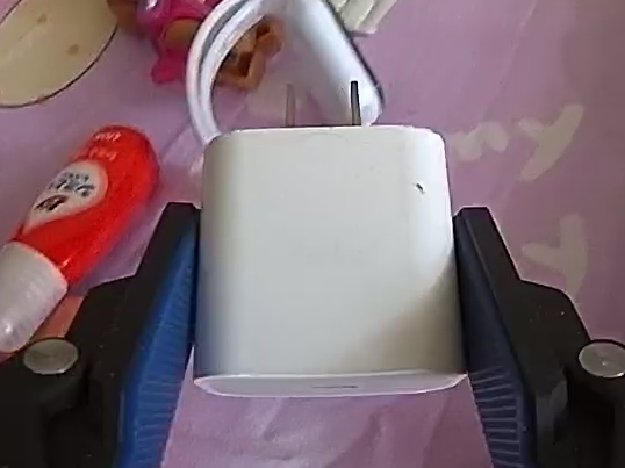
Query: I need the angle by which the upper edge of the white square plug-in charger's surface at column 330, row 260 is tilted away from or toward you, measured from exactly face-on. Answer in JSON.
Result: {"direction": "away", "degrees": 15}
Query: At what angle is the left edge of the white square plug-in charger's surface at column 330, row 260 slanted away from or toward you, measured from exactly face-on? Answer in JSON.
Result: {"direction": "none", "degrees": 0}
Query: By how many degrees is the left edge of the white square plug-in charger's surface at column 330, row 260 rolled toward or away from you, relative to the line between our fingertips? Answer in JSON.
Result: {"direction": "away", "degrees": 1}
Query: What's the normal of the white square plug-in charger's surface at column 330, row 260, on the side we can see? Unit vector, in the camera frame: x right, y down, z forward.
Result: x=-0.02, y=-0.29, z=-0.96
